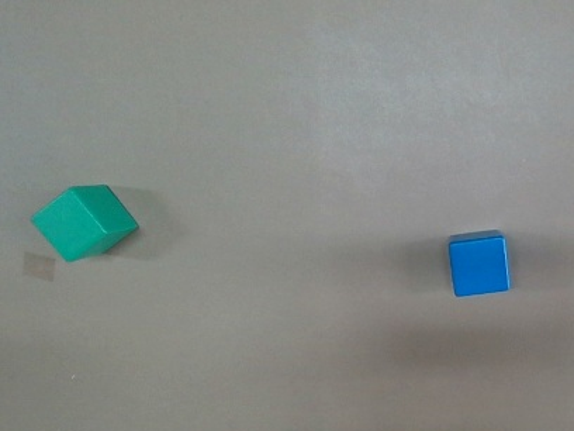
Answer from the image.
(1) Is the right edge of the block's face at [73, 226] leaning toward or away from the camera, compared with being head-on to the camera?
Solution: Toward
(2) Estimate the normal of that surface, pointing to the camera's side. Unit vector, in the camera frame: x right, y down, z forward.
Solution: [-0.31, 0.13, -0.94]
